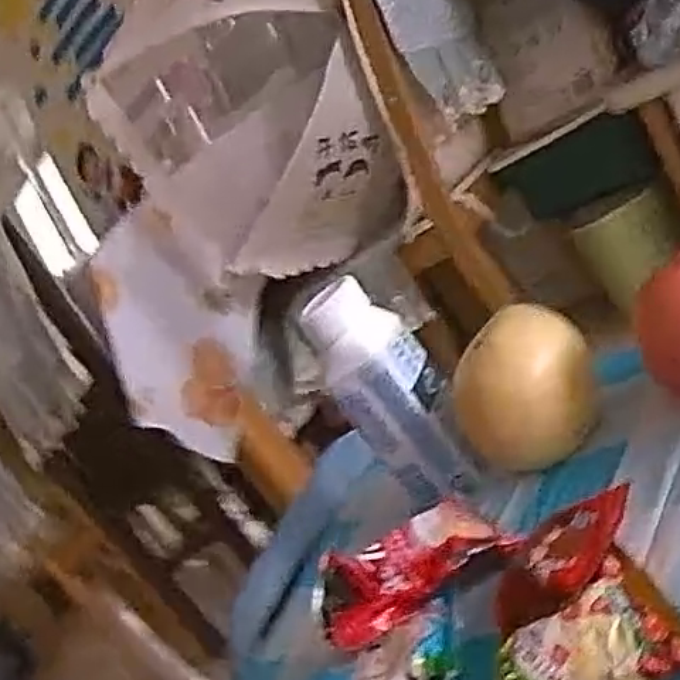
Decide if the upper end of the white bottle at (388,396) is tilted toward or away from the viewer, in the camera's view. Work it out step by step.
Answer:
Ends: upper (328,285); lower (454,504)
Axis, lower to upper (right, down, forward): (-0.52, -0.84, -0.13)
Result: toward the viewer
